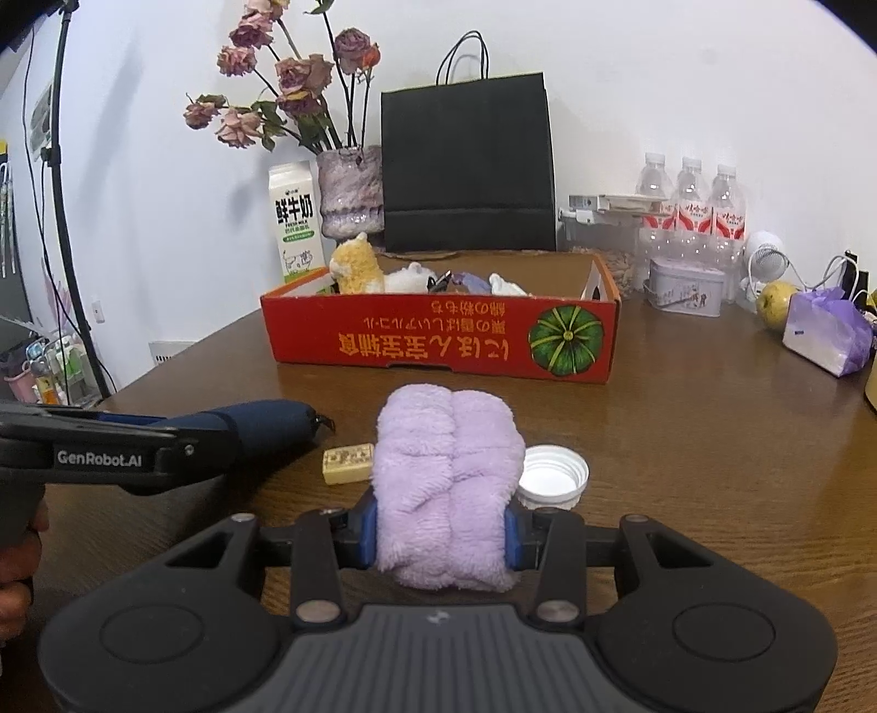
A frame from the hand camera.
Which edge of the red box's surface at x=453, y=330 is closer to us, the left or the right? the right edge
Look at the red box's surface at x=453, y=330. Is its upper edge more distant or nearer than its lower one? nearer
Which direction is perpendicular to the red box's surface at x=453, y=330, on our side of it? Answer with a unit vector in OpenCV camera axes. x=-0.28, y=0.44, z=-0.85
